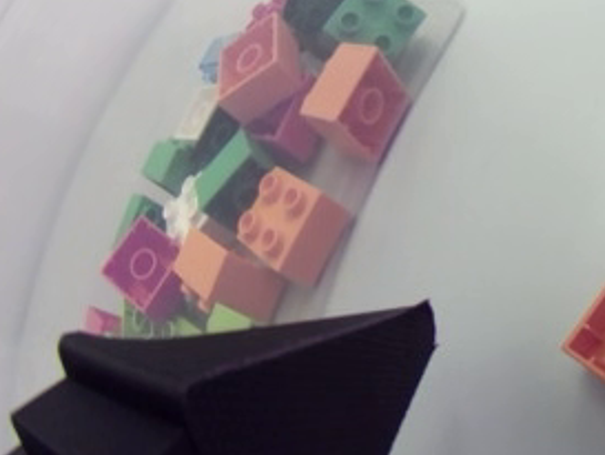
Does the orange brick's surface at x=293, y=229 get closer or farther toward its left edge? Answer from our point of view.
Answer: Closer
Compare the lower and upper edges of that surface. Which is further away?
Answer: Lower
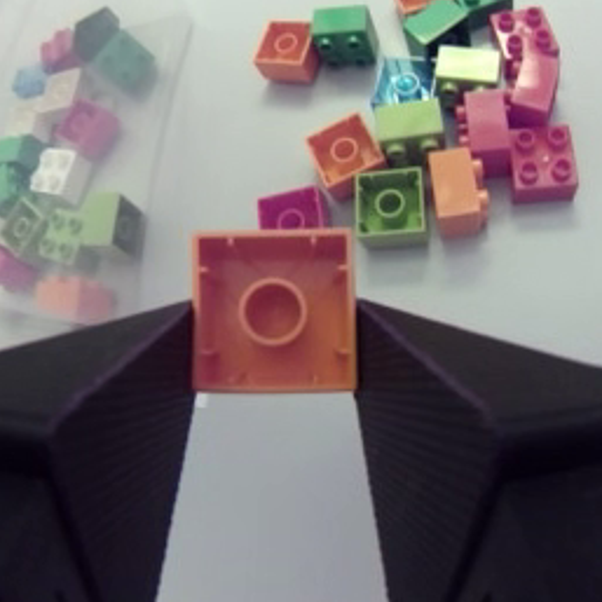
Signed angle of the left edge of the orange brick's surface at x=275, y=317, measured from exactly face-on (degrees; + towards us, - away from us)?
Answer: 0
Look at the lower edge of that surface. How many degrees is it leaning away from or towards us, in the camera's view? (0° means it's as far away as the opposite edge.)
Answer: 6° towards
